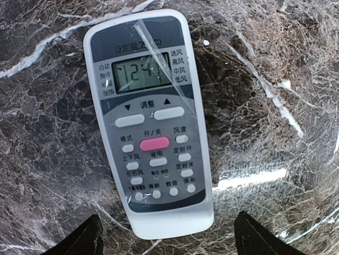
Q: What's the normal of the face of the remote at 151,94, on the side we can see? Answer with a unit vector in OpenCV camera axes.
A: x=0.03, y=0.22, z=-0.97
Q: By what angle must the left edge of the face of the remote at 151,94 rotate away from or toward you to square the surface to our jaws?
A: turn it 1 degree away from me
